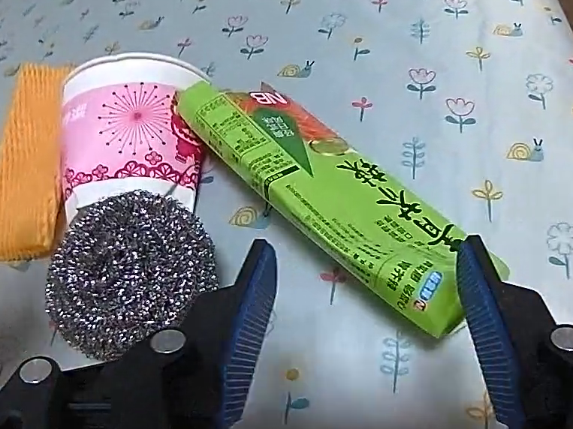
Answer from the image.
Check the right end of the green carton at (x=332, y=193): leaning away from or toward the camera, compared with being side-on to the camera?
Toward.
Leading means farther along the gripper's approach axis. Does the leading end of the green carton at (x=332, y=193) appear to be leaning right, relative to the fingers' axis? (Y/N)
N
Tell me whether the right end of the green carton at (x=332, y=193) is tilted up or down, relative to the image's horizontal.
Down.
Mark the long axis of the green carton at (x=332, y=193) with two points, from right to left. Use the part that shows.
(x=473, y=305) and (x=194, y=76)
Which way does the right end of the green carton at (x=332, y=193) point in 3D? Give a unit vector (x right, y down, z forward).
(0.63, 0.58, -0.51)
